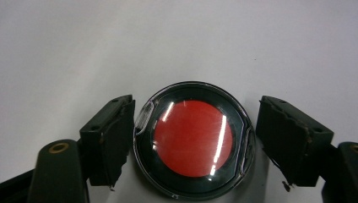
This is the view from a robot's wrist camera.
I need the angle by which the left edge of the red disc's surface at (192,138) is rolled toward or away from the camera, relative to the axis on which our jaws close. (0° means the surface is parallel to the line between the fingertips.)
1° toward the camera.
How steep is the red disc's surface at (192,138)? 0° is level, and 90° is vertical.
2°.
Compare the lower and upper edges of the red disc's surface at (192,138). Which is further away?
The upper edge.
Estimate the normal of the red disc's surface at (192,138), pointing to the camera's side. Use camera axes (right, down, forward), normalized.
x=0.03, y=-0.41, z=-0.91
